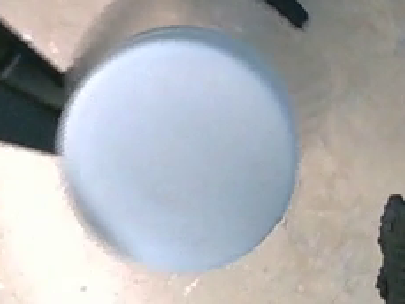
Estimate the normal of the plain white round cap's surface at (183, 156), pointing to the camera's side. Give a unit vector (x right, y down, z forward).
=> x=0.04, y=0.28, z=-0.96
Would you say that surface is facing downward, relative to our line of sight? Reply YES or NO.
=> YES
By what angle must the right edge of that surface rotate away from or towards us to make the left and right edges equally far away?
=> turn it towards us by 1°
